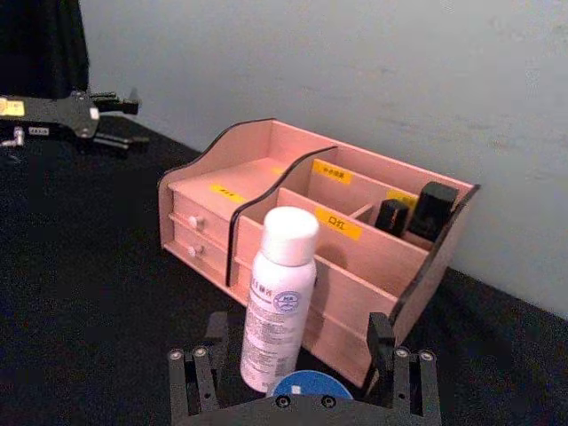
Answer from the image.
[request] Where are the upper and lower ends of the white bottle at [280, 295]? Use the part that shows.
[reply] [295, 207] and [263, 392]
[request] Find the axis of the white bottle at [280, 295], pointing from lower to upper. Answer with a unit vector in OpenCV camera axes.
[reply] (0.15, -0.90, -0.42)
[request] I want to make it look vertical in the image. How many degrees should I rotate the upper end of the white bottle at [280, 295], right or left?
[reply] Turn it left by 10 degrees.
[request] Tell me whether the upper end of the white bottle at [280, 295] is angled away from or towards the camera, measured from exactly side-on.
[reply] Towards the camera.
